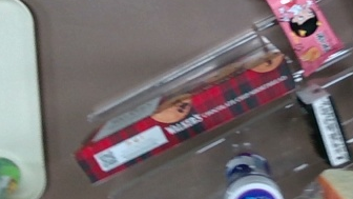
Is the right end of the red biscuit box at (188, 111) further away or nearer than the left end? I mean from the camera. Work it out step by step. Ends: right (287, 63); left (78, 164)
Axis, left to right (right, down, forward): x=0.88, y=-0.43, z=-0.19
Result: nearer
